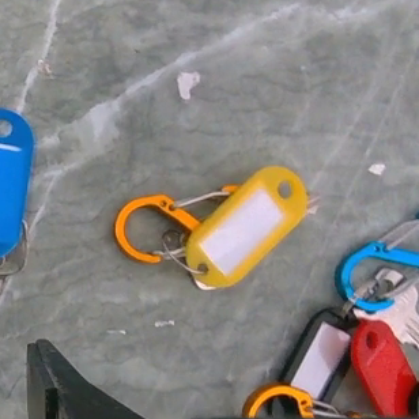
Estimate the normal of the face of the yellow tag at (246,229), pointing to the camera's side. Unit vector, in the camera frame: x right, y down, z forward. x=0.48, y=-0.12, z=-0.87
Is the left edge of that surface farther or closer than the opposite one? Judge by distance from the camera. closer
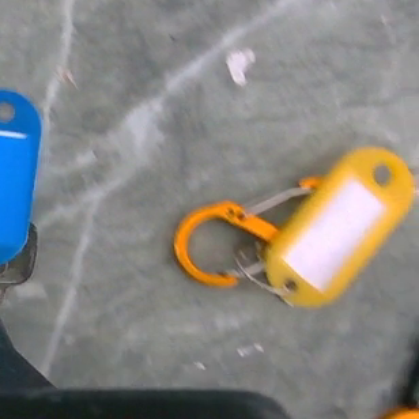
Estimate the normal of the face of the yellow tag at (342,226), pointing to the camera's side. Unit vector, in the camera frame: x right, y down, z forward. x=0.39, y=-0.08, z=-0.92
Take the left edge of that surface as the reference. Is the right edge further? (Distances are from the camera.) yes
